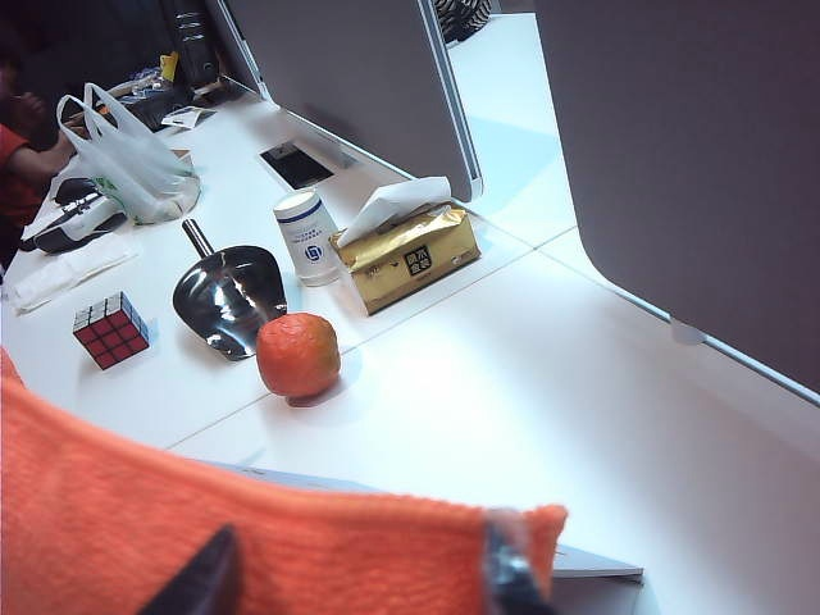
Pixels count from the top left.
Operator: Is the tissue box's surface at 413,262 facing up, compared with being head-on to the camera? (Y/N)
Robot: N
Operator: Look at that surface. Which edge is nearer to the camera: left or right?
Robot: left
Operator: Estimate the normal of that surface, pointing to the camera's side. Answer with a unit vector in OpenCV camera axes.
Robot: [0.36, 0.39, -0.85]
